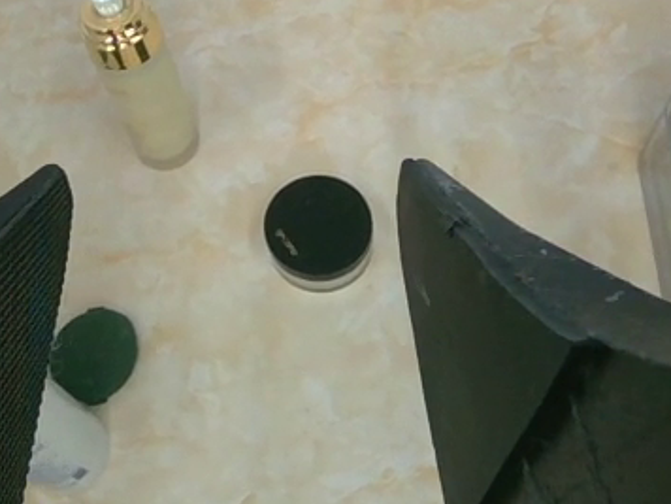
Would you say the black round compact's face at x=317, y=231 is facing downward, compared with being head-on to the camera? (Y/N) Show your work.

Normal (right, down, forward): (-0.05, -0.35, -0.93)
Result: N

